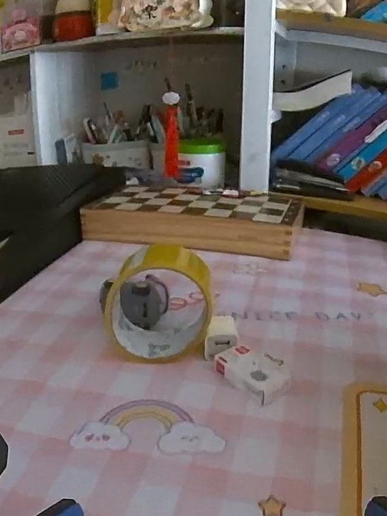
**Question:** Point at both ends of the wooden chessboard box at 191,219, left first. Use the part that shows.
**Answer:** 80,211 and 301,234

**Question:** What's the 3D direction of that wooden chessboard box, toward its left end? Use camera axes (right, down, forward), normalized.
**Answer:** x=-0.94, y=-0.13, z=0.31

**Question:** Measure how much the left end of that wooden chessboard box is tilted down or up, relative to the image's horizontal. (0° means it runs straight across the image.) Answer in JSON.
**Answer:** {"direction": "up", "degrees": 6}

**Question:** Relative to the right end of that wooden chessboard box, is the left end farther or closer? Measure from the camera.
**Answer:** Farther.

